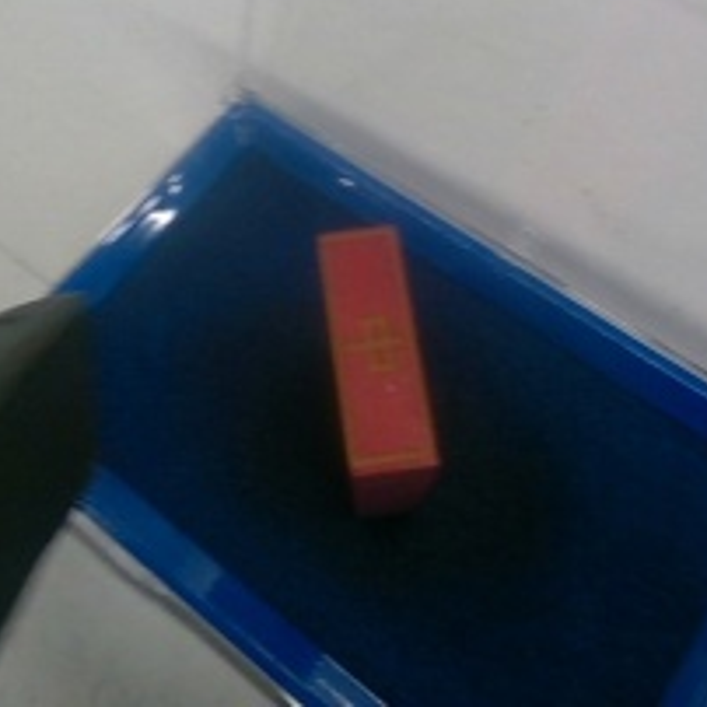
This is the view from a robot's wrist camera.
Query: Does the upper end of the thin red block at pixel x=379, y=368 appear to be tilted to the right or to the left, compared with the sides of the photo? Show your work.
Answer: Ends: upper x=358, y=229; lower x=402, y=512
Result: to the left
